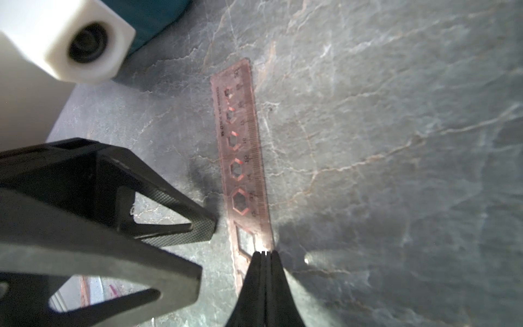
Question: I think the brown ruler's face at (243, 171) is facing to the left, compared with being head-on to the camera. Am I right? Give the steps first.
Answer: Normal (right, down, forward): [-0.55, 0.02, -0.83]
Result: yes

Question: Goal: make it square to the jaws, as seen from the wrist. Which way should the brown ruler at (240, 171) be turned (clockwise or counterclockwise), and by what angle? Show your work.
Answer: Ends: upper (229, 59); lower (252, 289)
Axis, lower to upper (right, down, forward): [-0.11, -0.99, 0.05]
Fingers: [0.01, -0.47, 0.88]
Result: turn it 8 degrees CW

